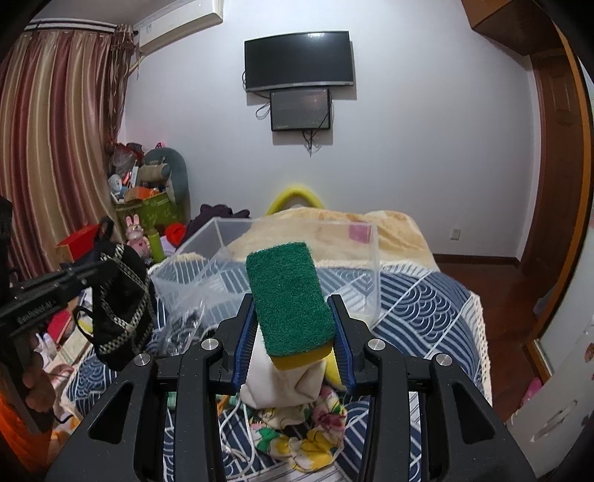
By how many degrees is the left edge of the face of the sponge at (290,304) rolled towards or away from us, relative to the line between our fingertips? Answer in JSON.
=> {"direction": "away", "degrees": 6}
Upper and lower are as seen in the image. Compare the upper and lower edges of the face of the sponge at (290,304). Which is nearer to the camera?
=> The lower edge
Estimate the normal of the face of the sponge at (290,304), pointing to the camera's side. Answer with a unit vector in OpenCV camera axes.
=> x=-0.08, y=-0.57, z=-0.82
